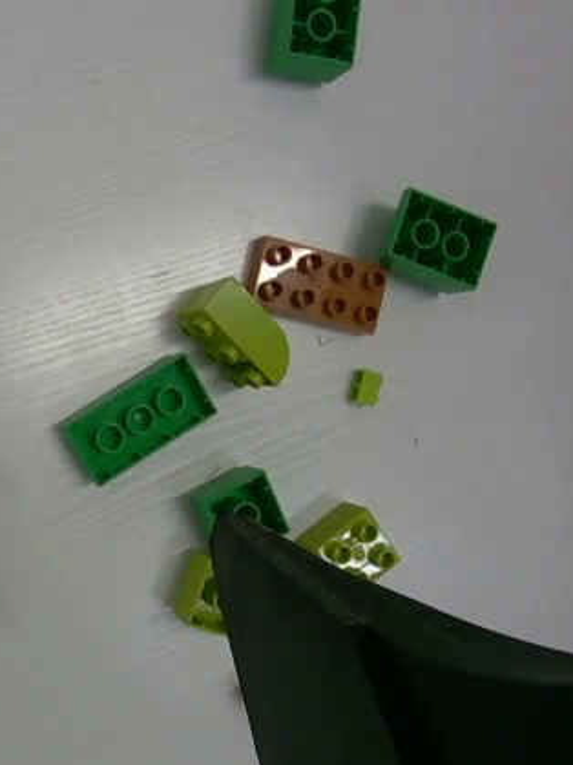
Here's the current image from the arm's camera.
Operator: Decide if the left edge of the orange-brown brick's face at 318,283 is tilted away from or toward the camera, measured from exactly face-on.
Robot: toward the camera
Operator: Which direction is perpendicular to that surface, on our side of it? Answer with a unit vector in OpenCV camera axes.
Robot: [0.46, 0.01, -0.89]
